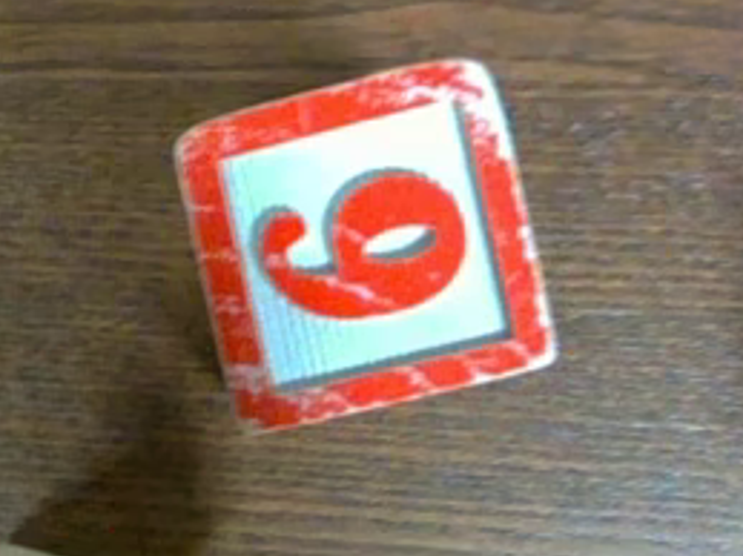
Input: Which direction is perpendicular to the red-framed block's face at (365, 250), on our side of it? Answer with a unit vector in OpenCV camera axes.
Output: (0.15, 0.01, -0.99)
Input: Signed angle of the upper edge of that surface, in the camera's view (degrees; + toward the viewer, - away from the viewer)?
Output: -1
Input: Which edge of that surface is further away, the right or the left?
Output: The right edge
